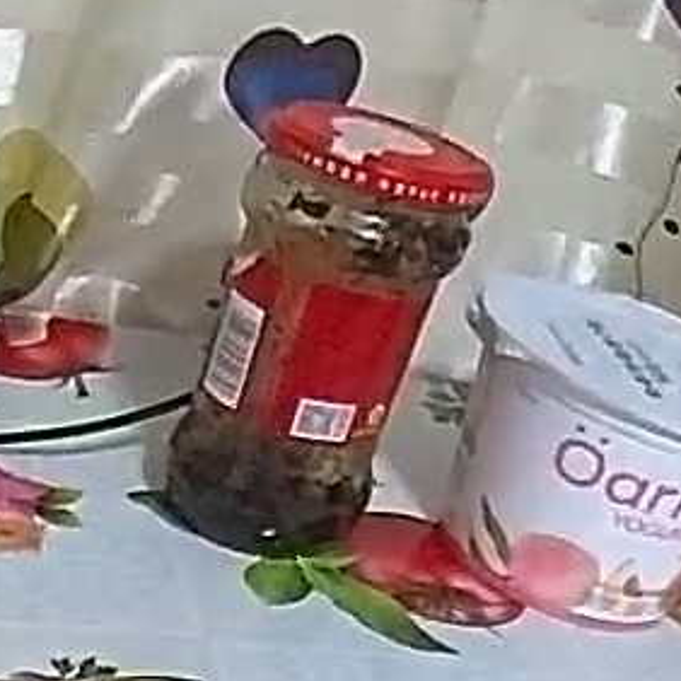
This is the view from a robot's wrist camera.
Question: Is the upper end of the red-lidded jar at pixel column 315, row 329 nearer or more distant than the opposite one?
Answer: nearer

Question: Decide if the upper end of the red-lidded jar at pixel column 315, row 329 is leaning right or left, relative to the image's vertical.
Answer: right

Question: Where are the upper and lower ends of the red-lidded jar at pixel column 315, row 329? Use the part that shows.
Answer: column 387, row 113 and column 247, row 548

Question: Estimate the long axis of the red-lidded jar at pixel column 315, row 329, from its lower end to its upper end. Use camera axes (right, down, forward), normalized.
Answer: (0.28, -0.89, -0.36)

